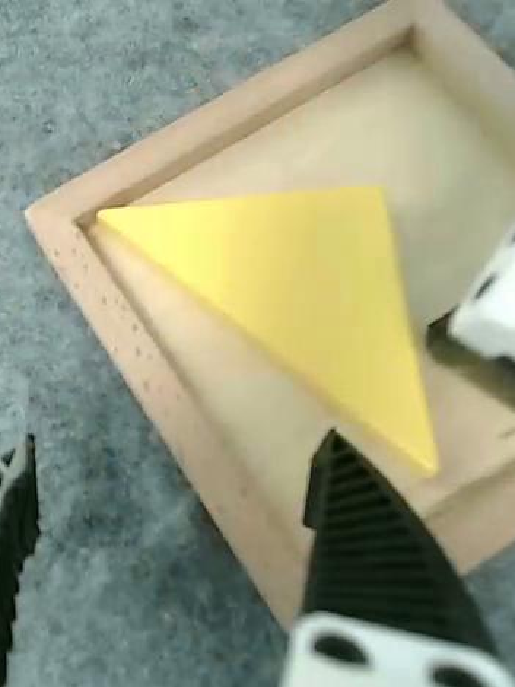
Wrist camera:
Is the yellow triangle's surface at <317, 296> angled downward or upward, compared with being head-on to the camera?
up
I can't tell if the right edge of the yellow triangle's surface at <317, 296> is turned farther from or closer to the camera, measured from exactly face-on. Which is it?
farther
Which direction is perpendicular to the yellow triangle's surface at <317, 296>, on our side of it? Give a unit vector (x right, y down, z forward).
[0.12, -0.25, -0.96]
